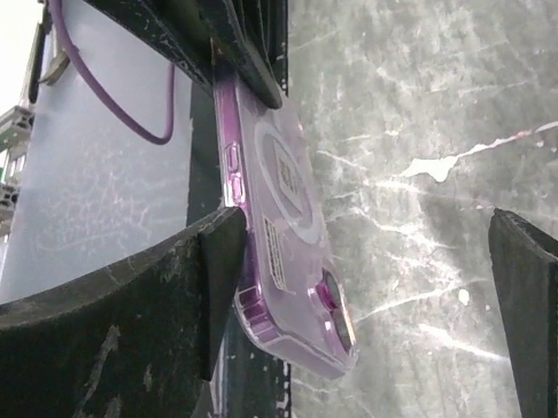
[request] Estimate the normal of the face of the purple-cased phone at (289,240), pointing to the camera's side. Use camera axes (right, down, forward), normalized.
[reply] [0.86, -0.39, -0.34]
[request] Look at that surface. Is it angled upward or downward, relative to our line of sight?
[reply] up
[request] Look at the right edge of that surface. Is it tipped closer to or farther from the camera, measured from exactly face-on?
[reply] farther
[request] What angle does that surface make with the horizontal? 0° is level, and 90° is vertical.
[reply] 73 deg
